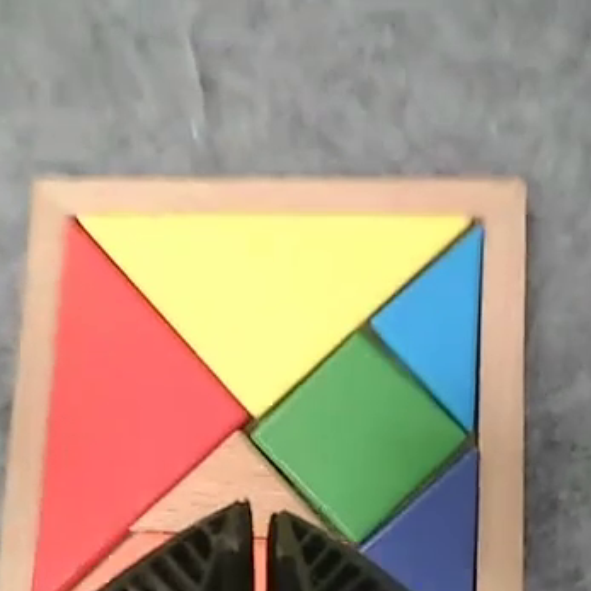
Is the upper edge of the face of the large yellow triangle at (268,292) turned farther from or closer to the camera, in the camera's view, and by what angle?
16° farther.

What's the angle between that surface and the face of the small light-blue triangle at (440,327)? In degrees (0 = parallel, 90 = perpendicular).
3°.

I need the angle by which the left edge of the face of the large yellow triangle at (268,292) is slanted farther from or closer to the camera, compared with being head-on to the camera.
14° farther.

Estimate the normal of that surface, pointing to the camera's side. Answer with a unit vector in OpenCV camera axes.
[-0.20, -0.26, -0.94]

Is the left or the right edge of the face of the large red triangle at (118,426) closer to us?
Right.

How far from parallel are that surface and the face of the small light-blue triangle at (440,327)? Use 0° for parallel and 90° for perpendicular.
2°.

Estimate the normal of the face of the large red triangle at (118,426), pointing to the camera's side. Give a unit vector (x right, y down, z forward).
[-0.20, -0.24, -0.95]

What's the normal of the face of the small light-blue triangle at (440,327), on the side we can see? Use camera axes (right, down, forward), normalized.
[-0.17, -0.23, -0.96]

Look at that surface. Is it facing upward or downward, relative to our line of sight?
Up.

